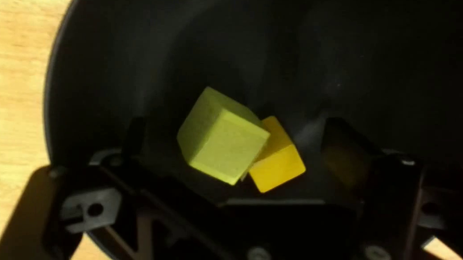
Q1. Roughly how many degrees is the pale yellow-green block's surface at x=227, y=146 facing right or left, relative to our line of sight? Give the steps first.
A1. Normal (right, down, forward): (0.24, 0.43, -0.87)
Result: 15° right.

